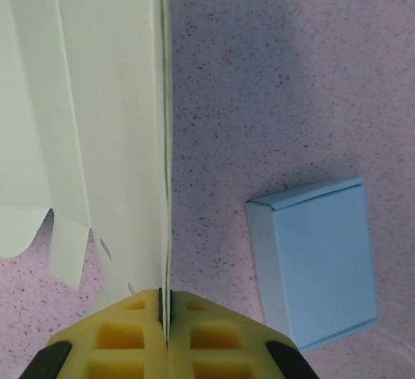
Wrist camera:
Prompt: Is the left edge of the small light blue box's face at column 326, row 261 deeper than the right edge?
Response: no

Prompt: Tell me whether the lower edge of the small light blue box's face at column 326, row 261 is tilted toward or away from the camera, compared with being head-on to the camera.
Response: away from the camera

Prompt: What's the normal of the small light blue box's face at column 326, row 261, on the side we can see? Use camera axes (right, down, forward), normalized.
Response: x=0.36, y=0.09, z=-0.93

